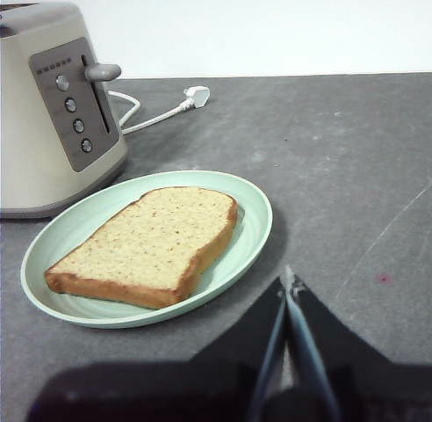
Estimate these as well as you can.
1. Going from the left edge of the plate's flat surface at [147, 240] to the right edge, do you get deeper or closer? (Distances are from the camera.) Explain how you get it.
Normal (right, down, forward): [-0.17, -0.84, -0.52]
Result: closer
